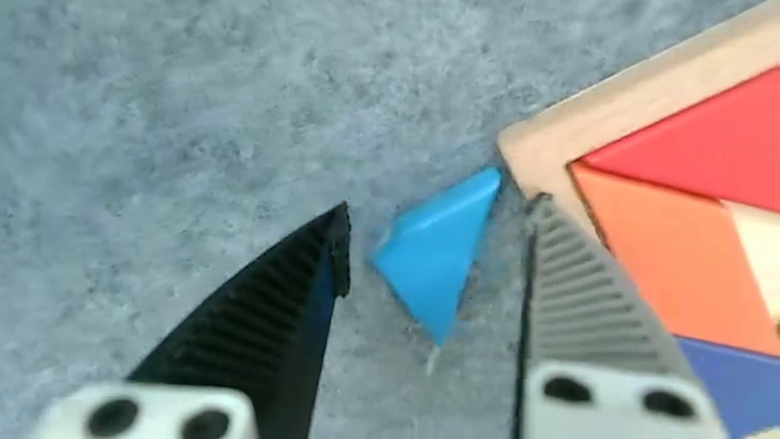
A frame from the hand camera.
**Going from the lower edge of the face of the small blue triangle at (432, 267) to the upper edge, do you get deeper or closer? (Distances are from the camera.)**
Closer

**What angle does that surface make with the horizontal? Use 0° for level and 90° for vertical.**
1 degree

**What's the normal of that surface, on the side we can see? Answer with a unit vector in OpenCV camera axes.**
[0.04, 0.56, -0.83]

